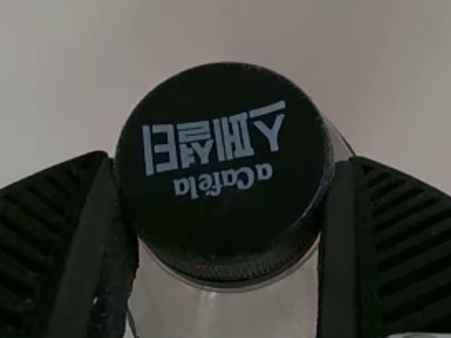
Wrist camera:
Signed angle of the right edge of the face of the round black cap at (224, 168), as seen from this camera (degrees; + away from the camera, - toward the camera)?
-7
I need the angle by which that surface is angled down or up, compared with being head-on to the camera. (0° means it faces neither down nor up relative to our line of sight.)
25° up
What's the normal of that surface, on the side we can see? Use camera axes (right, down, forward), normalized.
x=-0.11, y=-0.42, z=-0.90
